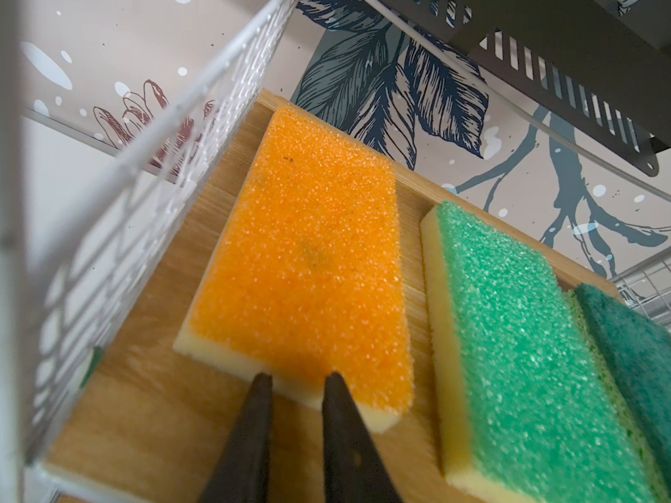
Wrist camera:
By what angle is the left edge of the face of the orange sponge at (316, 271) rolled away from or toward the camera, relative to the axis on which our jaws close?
Toward by 21°
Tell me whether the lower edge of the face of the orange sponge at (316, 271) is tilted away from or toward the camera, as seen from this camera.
Toward
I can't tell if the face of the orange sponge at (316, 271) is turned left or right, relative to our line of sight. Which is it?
Right
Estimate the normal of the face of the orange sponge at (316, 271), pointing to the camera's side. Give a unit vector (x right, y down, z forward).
[0.45, -0.55, -0.70]
